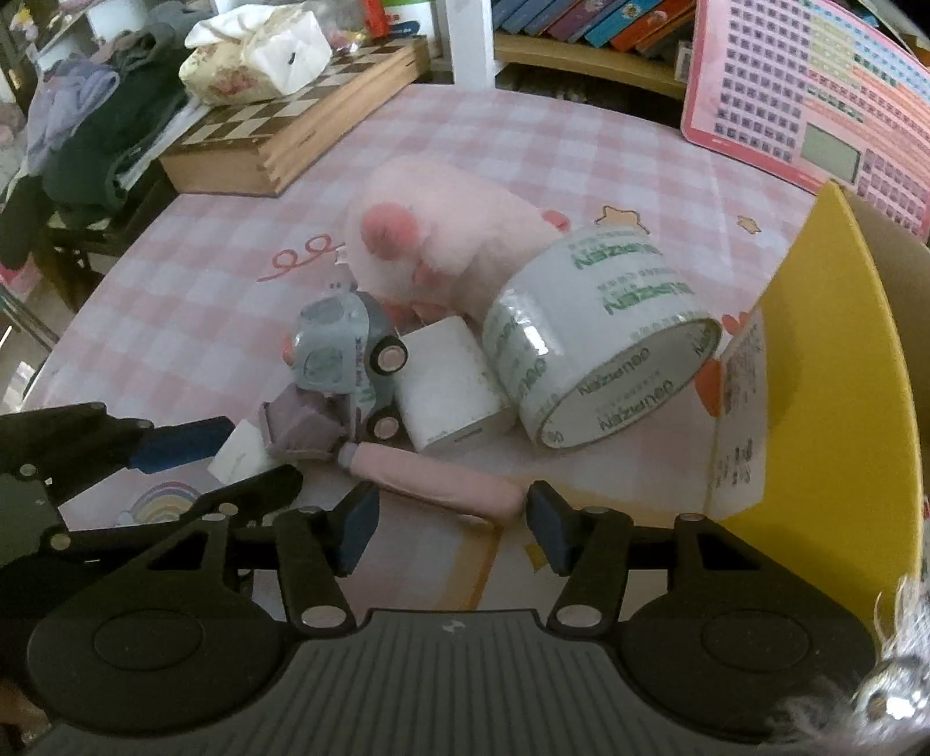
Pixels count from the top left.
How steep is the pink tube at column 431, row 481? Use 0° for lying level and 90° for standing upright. 3°
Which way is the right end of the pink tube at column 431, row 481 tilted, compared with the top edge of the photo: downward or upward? down
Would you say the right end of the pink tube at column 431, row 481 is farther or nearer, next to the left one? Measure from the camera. nearer
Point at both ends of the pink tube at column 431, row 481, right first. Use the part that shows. column 523, row 508 and column 340, row 450
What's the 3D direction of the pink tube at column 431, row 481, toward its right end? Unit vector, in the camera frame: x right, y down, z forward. (0.95, 0.26, -0.15)
